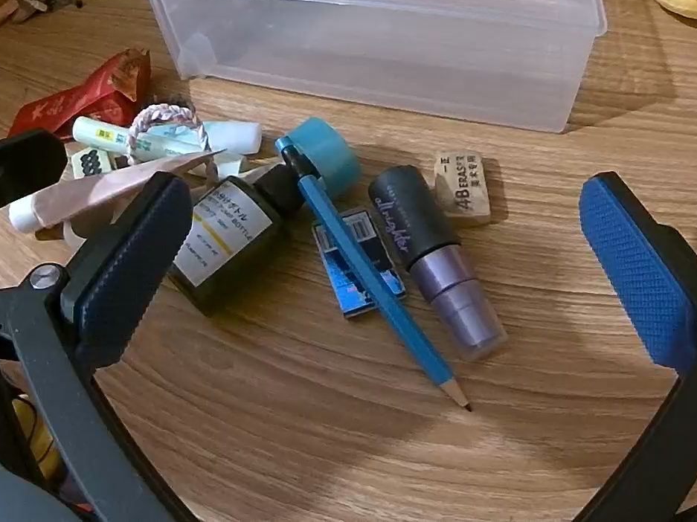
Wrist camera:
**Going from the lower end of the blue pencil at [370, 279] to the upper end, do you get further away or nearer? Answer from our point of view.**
further away

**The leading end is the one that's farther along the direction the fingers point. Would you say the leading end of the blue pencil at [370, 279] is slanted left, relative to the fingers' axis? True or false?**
true

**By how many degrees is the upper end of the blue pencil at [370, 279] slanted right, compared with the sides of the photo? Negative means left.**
-35

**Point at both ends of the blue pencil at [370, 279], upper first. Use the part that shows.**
[280, 138] and [469, 410]

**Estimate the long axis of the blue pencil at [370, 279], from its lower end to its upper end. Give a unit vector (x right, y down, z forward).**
x=-0.52, y=-0.82, z=0.22

